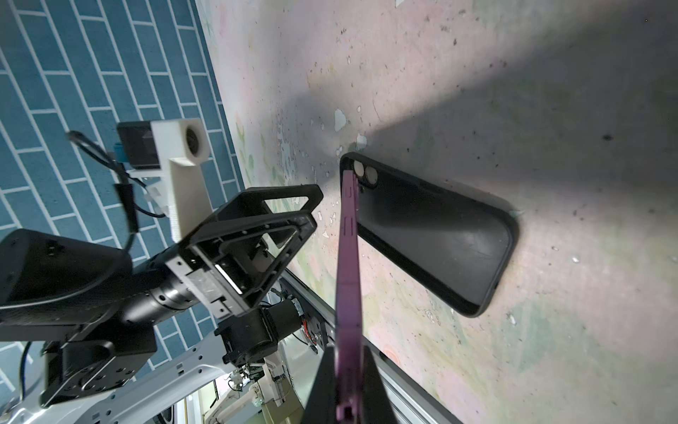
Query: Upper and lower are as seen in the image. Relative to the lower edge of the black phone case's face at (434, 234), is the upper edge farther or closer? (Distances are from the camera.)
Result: closer
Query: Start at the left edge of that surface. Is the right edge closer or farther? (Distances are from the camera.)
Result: closer
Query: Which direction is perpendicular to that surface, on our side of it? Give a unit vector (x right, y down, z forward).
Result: (-0.81, 0.29, -0.51)
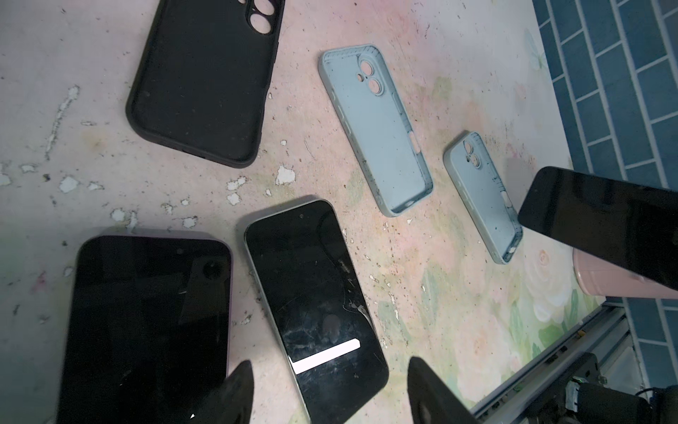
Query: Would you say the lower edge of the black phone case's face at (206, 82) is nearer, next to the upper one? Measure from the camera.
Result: yes
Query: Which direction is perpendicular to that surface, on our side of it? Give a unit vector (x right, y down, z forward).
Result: (0.51, -0.22, -0.83)
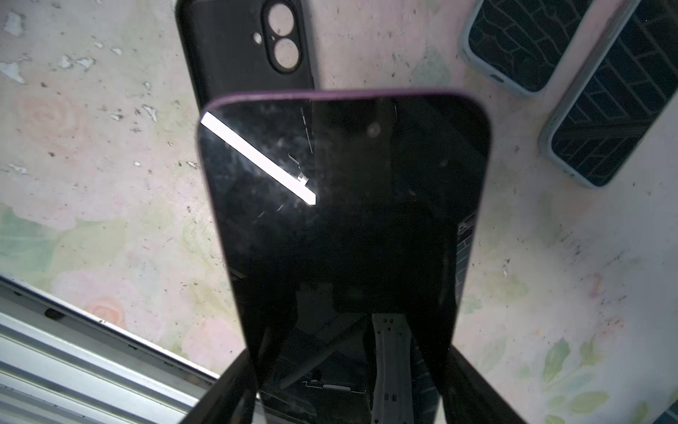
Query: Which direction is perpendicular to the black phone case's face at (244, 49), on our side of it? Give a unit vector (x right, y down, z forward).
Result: (0.10, 0.22, -0.97)
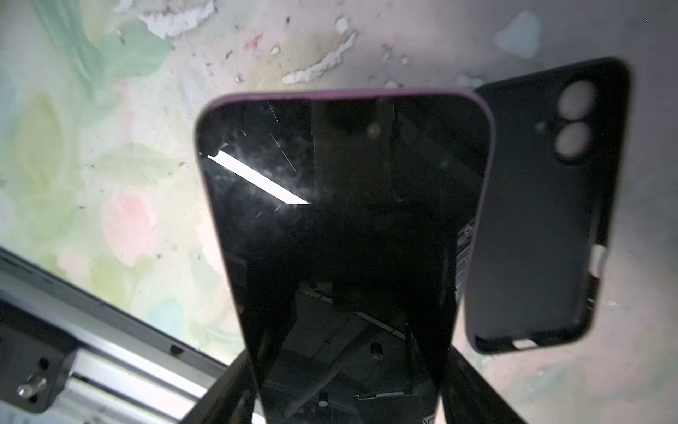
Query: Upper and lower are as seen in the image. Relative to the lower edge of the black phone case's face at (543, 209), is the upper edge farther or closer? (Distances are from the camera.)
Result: closer
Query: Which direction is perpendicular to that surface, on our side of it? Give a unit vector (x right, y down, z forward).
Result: (-0.03, 0.27, -0.96)
